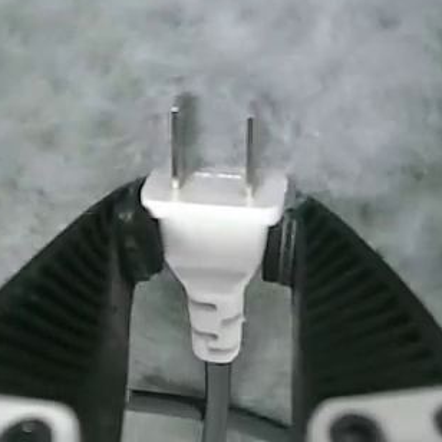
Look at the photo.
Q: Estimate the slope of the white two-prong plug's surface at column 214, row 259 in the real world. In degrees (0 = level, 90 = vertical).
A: 8 degrees.
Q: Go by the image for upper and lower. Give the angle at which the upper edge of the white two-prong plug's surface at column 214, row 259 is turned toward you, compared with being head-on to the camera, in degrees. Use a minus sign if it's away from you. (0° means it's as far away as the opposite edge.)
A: 45
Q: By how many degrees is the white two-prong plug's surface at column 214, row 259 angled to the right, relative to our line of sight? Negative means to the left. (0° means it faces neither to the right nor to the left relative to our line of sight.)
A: -5
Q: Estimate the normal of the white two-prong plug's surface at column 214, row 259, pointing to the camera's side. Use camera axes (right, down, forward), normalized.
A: (-0.05, 0.67, -0.74)
